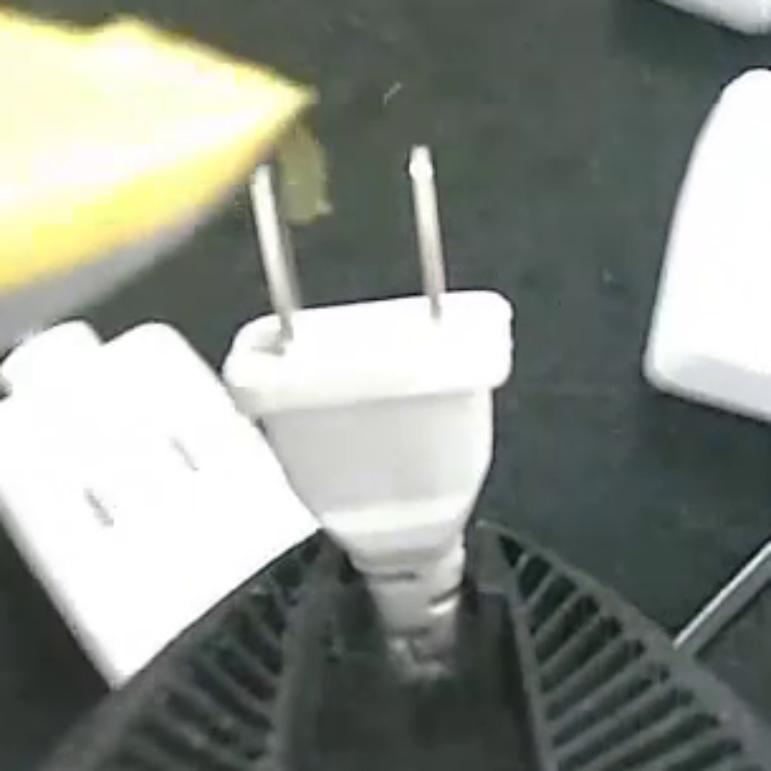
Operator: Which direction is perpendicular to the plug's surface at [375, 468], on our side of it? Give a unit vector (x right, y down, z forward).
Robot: (-0.05, 0.49, -0.87)
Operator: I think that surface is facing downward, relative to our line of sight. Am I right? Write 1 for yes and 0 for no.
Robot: 1
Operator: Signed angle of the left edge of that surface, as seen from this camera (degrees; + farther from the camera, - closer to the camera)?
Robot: 4
